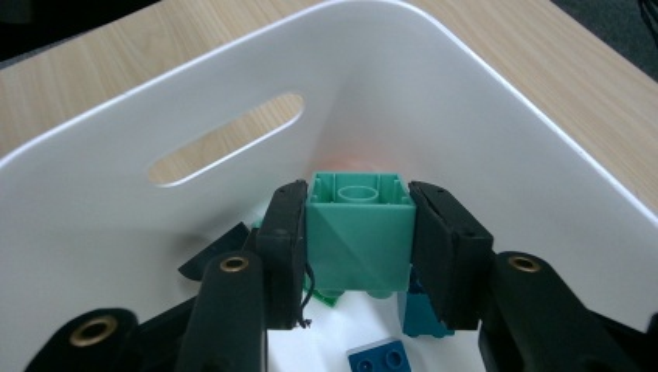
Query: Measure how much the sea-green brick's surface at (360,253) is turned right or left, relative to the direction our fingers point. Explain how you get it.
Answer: Normal (right, down, forward): [-0.10, 0.30, -0.95]
Fingers: [-0.01, -0.31, 0.95]
Result: 6 degrees left
